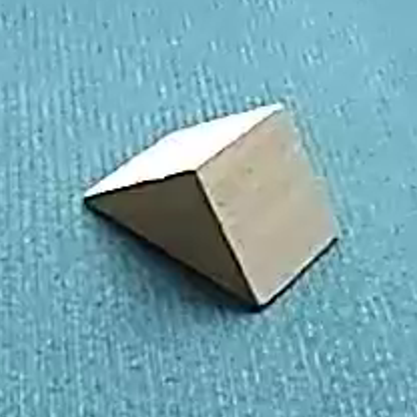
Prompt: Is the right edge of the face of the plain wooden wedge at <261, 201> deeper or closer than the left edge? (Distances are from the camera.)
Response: Deeper

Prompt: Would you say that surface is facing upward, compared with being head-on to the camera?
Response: Yes

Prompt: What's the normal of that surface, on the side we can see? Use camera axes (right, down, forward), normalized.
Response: (0.72, -0.19, -0.67)

